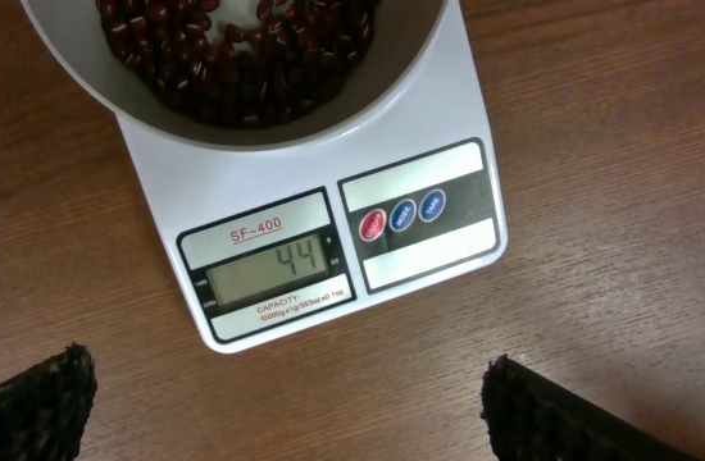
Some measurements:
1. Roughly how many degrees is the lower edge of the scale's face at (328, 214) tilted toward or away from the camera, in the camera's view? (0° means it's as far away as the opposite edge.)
10° away
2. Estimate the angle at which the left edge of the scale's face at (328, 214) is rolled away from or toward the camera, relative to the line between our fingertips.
7° toward
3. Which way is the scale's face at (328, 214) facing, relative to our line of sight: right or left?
right
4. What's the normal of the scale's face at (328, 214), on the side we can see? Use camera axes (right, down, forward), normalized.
(0.25, 0.20, -0.95)
